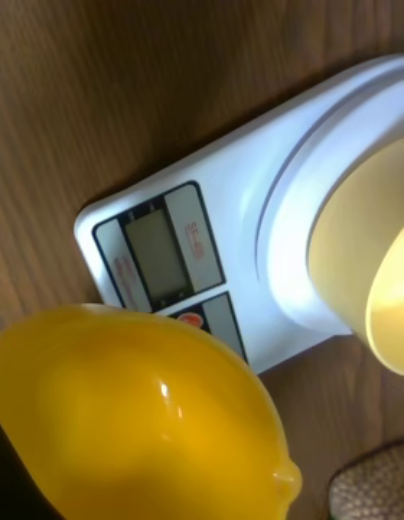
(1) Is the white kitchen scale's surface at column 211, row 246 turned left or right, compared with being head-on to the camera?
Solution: right
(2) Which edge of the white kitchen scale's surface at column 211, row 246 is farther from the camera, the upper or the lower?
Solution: the lower edge
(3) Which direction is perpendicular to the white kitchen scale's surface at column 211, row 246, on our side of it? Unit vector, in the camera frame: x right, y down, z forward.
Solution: [0.47, 0.45, -0.76]
